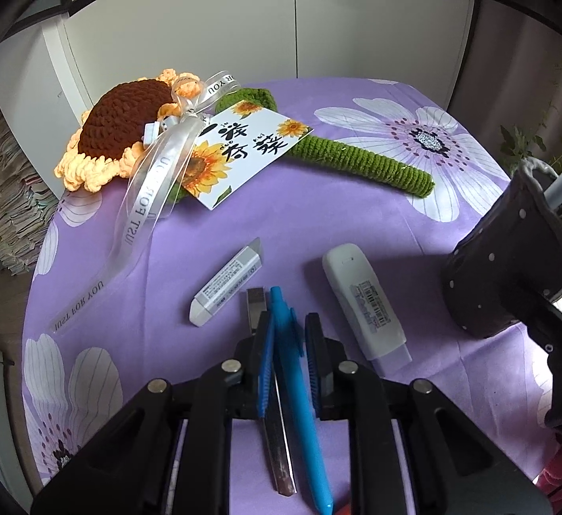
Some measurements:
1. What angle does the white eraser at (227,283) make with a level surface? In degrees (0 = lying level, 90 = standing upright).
1 degree
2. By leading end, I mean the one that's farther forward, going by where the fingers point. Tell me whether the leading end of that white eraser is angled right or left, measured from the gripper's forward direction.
Right
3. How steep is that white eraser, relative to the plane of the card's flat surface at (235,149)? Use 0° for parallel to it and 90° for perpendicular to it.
2 degrees
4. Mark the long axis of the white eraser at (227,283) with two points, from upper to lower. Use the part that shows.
(264,244) and (190,322)
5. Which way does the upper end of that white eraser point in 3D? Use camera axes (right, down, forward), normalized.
x=0.64, y=-0.70, z=0.33
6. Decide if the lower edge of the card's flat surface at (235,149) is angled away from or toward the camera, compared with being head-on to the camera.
Toward the camera
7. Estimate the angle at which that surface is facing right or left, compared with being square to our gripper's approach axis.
1 degree right
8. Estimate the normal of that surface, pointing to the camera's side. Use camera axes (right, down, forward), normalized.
x=-0.02, y=-0.40, z=-0.92
